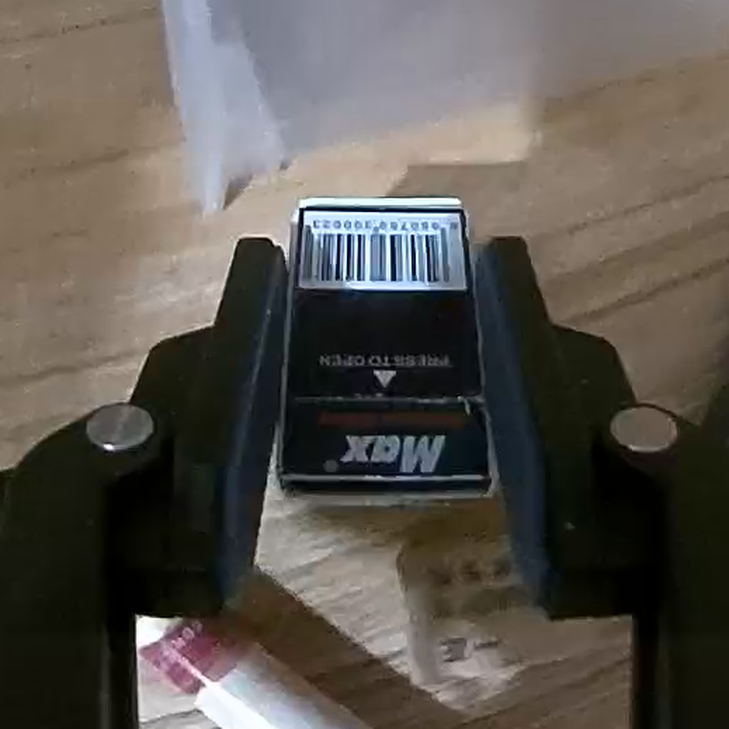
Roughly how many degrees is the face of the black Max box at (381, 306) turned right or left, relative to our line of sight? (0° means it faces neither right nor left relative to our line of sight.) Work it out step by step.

Normal (right, down, forward): (-0.02, -0.48, -0.88)
Result: 0 deg.

